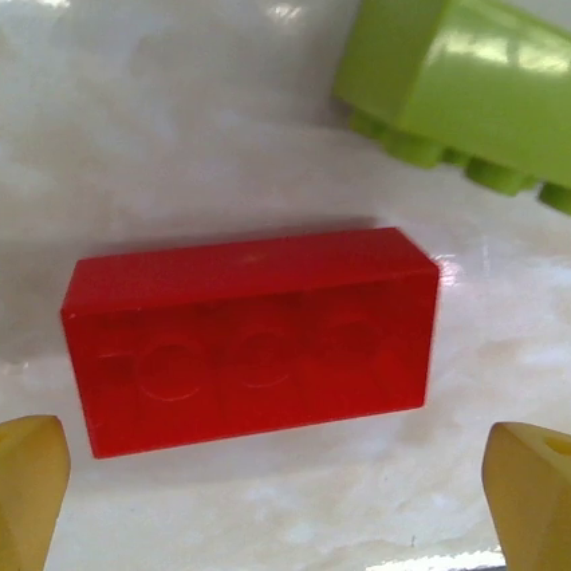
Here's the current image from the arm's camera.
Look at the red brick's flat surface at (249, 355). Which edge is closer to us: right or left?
left
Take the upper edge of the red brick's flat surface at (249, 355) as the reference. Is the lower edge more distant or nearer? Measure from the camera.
more distant
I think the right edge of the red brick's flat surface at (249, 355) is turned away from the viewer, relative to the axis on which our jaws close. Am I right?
yes
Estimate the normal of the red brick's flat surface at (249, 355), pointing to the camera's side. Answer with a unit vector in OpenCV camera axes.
(0.20, 0.44, -0.88)
